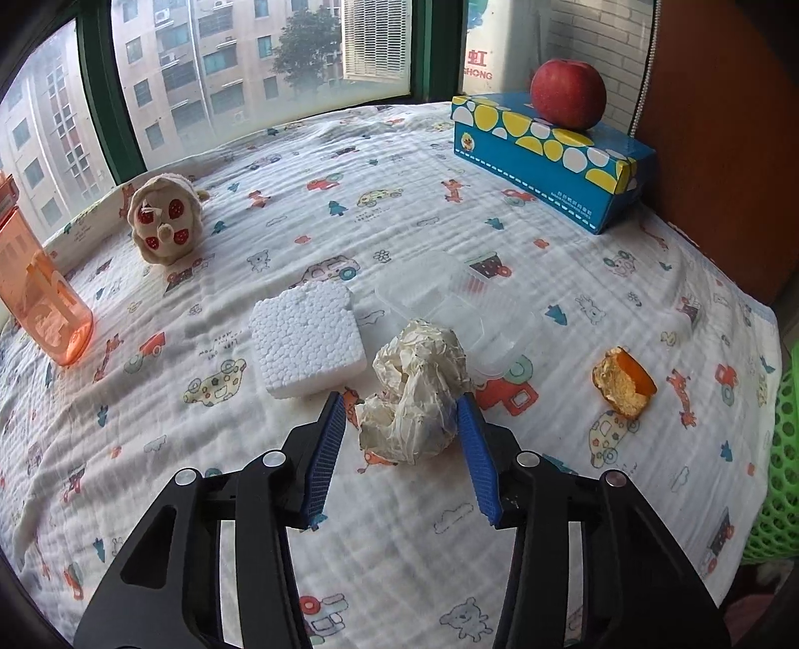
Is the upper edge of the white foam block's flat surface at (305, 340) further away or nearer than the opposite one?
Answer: further away
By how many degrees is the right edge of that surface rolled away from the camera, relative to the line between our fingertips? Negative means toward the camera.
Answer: 0
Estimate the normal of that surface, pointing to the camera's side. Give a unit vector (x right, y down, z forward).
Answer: x=0.02, y=-0.52, z=-0.85
